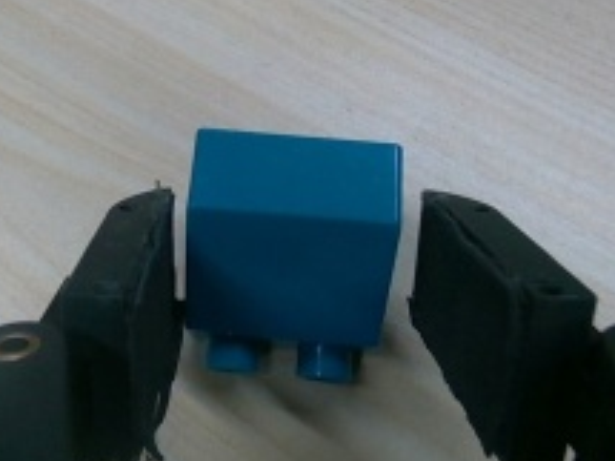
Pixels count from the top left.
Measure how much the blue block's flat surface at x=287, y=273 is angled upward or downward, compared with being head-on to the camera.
downward by 27°
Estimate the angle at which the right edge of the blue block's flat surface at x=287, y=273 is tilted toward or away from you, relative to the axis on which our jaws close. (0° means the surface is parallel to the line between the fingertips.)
toward me by 5°
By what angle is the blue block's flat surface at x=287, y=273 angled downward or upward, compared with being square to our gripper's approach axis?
downward by 2°
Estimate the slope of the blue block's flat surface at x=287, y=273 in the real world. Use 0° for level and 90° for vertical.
40°
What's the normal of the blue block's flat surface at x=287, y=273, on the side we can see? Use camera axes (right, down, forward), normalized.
x=0.02, y=0.40, z=-0.92
